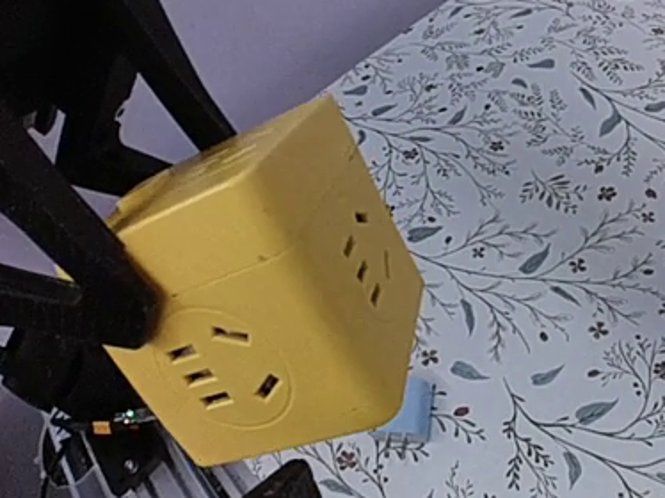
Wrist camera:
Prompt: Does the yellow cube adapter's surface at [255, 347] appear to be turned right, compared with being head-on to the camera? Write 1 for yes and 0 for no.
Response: 0

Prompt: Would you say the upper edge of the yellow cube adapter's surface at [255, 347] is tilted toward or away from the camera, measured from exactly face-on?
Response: toward

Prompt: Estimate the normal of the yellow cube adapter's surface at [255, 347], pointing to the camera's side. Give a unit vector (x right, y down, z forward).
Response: [-0.24, 0.46, -0.85]

